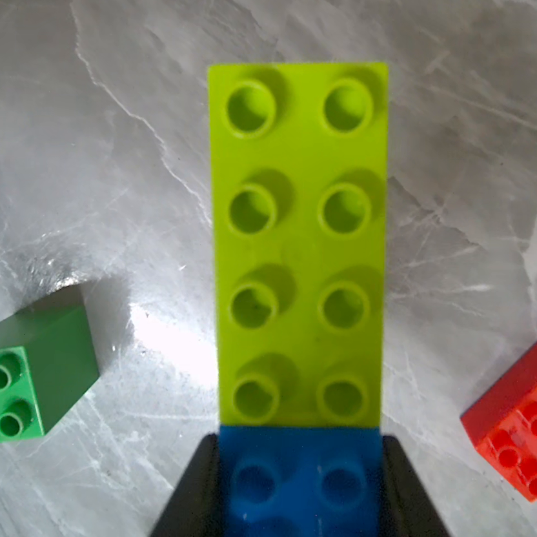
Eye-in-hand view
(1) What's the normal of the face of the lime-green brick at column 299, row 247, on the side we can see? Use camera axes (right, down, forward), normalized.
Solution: (-0.07, 0.24, -0.97)
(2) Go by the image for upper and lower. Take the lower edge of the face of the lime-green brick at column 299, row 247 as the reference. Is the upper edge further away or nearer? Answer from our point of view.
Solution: nearer
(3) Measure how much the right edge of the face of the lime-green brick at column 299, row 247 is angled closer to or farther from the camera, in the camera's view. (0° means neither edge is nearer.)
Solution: 0°
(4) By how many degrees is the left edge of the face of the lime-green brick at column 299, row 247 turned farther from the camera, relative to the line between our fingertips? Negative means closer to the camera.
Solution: 0
